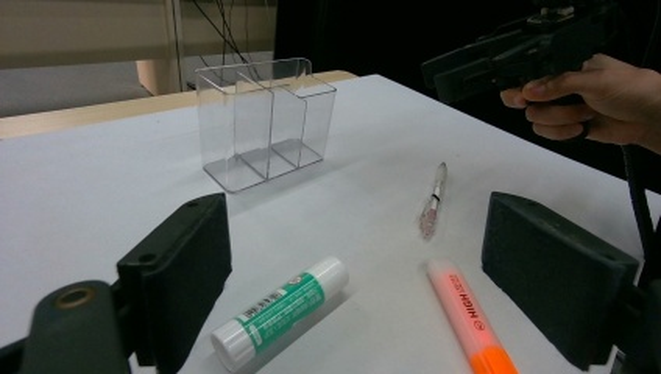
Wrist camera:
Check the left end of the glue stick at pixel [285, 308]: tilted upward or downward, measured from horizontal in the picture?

Downward.

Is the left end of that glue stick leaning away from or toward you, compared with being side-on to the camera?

Toward me.

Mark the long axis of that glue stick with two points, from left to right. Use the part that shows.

[218, 355] and [344, 265]

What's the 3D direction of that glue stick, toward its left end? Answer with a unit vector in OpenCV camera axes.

[-0.70, 0.34, -0.63]

